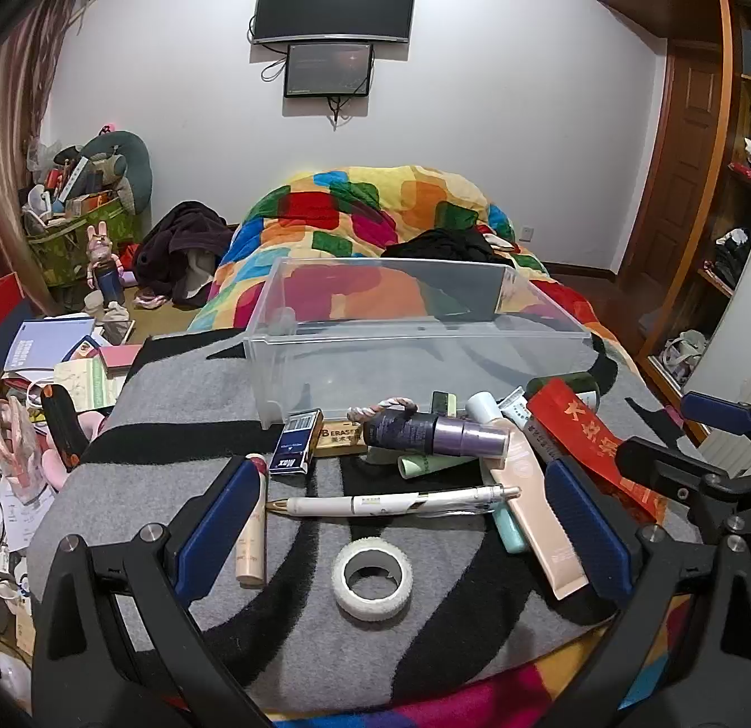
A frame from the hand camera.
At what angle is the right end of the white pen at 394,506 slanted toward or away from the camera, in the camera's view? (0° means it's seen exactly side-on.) 3° toward
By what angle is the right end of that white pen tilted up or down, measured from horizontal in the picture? 3° up
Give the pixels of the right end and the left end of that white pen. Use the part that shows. 521,491 and 267,506
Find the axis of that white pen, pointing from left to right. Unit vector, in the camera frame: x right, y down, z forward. x=0.99, y=-0.07, z=-0.08
